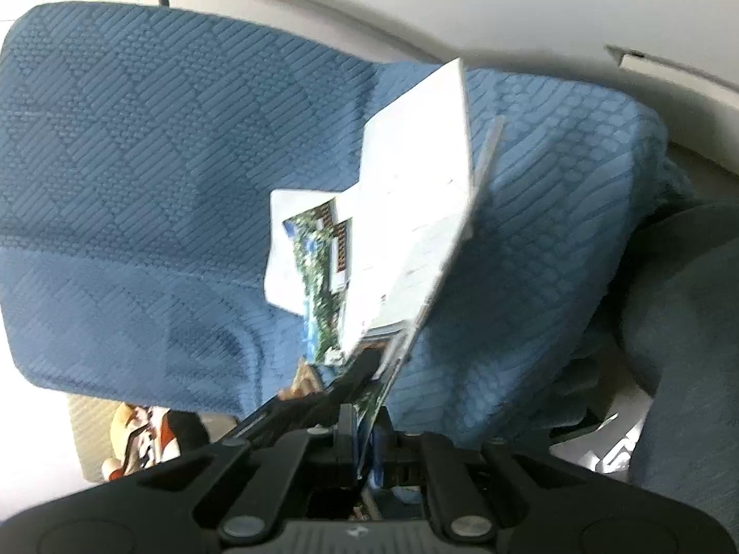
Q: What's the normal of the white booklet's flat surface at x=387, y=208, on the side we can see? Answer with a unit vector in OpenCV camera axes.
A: [-0.83, -0.12, -0.54]
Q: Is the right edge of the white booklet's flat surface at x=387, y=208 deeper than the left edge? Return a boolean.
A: False
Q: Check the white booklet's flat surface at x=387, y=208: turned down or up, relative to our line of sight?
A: Up.
